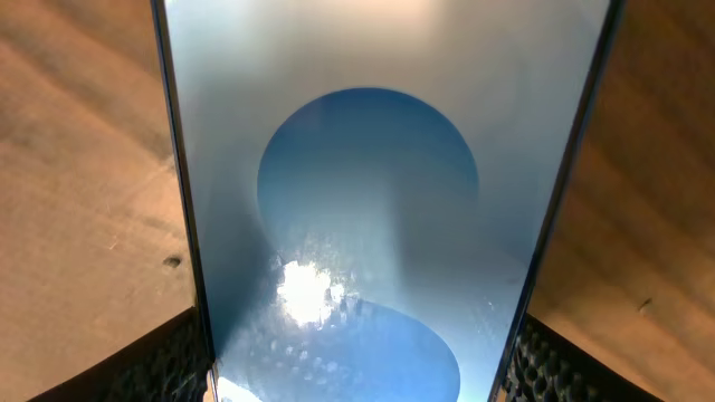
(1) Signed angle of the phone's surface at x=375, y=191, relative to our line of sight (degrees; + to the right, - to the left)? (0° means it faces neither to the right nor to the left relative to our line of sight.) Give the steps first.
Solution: Normal (right, down, forward): (-0.05, 0.36, -0.93)
Result: 0
